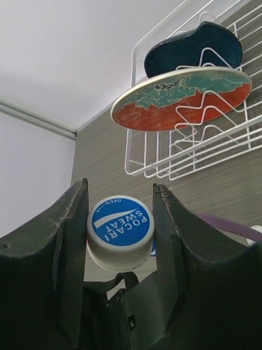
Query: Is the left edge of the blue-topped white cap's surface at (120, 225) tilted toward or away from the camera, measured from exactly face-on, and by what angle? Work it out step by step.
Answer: Normal (right, down, forward): (0.08, -0.69, -0.72)
Result: 4° toward
